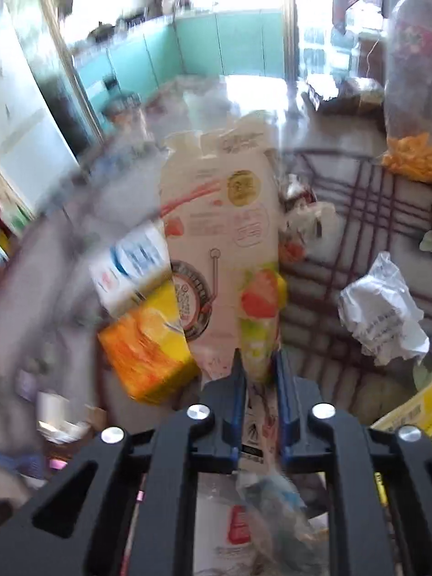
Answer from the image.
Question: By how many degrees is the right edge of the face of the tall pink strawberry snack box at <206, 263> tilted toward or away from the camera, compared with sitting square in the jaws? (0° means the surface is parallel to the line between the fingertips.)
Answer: toward by 32°

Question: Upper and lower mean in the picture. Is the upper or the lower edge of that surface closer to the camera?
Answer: upper

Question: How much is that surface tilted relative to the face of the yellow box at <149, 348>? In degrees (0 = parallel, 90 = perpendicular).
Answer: 52°

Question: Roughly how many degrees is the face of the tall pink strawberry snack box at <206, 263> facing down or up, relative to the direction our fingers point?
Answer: down by 4°

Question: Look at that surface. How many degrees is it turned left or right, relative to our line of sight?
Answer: left by 43°

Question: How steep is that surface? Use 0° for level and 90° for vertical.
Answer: 51°

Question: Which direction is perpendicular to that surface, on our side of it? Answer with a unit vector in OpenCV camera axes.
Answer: (-0.65, 0.27, -0.71)

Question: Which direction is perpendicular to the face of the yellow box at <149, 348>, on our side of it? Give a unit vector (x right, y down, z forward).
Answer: (-0.19, -0.47, -0.86)

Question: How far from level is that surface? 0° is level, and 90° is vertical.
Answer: 1°

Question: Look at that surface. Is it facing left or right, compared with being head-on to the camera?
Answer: left

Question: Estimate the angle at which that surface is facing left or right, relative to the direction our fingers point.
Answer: left by 4°

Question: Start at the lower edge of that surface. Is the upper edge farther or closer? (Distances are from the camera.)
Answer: farther

